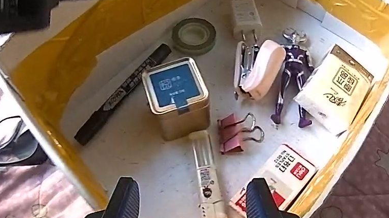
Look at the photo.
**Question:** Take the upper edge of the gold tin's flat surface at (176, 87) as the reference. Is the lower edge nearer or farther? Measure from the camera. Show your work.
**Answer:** Normal (right, down, forward): x=-0.06, y=-0.43, z=-0.90
Result: Nearer

